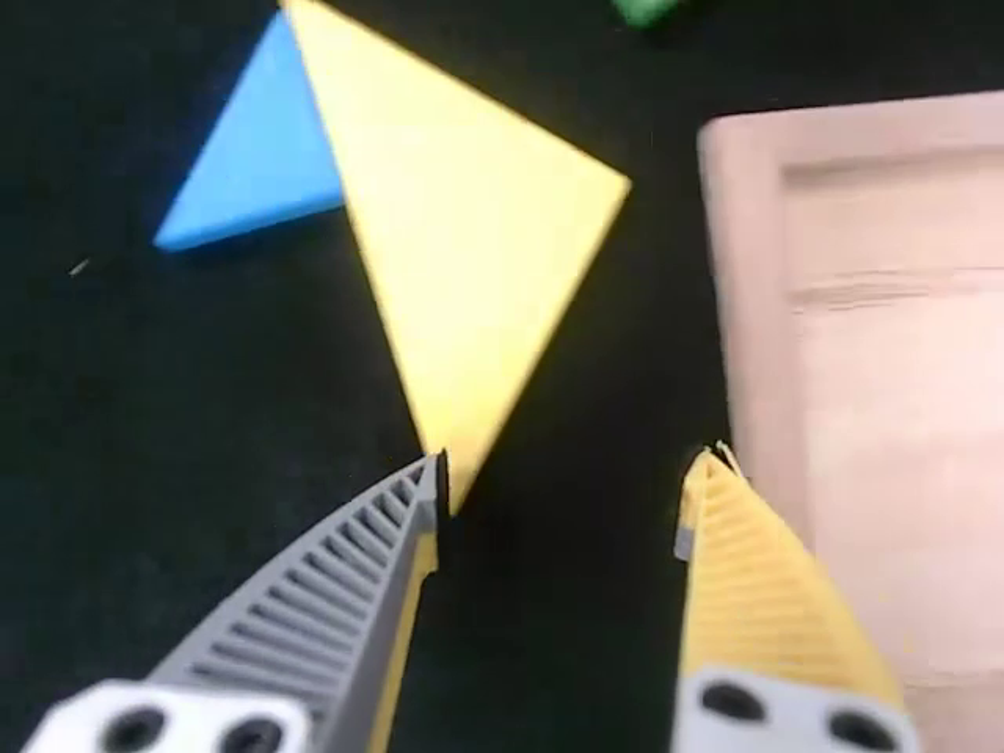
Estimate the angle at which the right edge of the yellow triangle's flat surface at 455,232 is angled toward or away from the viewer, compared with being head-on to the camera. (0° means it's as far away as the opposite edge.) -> 1 deg away.
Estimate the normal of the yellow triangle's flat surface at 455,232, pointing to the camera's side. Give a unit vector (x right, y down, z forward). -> x=0.08, y=0.00, z=-1.00
